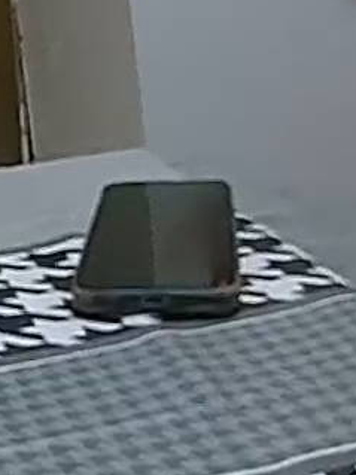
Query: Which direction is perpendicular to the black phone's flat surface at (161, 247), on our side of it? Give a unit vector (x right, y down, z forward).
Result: (-0.05, -0.93, -0.36)
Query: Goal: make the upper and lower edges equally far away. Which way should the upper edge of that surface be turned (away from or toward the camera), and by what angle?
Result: turn it toward the camera by 68°
